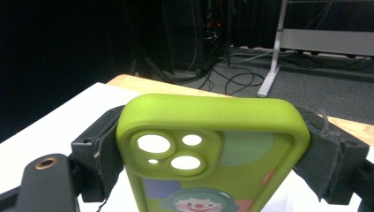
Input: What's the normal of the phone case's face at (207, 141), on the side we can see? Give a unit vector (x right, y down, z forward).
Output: [0.01, 0.61, -0.79]
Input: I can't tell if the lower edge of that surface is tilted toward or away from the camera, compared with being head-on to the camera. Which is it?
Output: away
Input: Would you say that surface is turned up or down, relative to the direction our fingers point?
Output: down
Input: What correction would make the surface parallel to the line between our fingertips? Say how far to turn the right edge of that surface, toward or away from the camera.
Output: 0 deg
